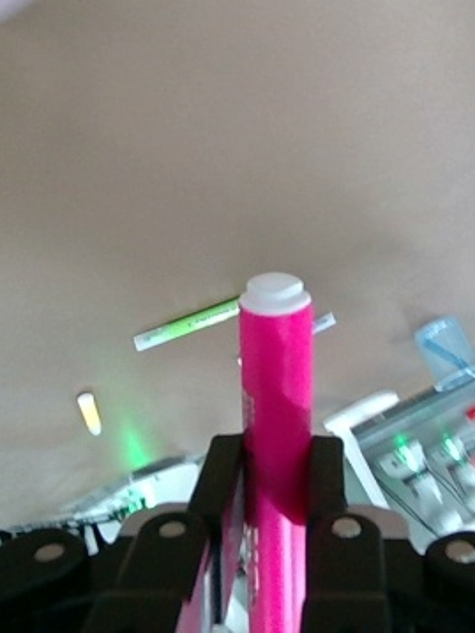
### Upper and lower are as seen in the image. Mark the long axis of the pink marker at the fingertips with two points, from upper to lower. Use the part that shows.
(x=277, y=274) and (x=276, y=632)

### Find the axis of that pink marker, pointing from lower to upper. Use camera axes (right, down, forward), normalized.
(-0.02, -0.91, -0.41)

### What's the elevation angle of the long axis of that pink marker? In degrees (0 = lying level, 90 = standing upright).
42°

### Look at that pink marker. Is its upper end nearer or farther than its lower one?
nearer

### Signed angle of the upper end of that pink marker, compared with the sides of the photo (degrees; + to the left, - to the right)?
0

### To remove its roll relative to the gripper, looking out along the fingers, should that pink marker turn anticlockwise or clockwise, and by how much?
turn it anticlockwise by 2°

